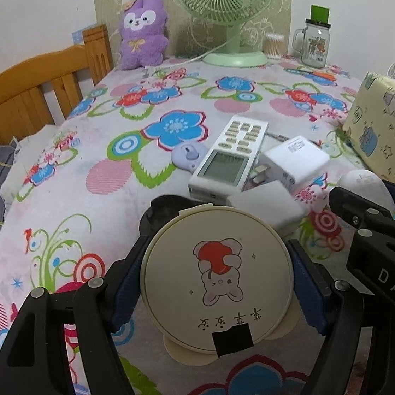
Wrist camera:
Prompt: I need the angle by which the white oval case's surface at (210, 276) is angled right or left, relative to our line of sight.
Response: right by 5 degrees

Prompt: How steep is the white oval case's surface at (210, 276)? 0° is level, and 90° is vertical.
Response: 19 degrees

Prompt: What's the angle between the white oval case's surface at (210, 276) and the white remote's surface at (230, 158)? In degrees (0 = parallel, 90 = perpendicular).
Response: 18 degrees

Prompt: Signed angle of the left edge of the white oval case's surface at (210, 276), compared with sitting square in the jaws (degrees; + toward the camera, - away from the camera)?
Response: 6

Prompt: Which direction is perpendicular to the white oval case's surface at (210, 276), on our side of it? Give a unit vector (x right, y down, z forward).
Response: x=0.03, y=-0.37, z=-0.93

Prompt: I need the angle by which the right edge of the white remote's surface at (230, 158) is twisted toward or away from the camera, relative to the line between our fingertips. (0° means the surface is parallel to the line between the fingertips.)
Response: toward the camera by 2 degrees

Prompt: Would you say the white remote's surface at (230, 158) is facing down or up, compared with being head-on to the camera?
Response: up

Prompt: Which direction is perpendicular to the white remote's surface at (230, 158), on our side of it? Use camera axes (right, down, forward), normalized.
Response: x=-0.08, y=-0.63, z=-0.77

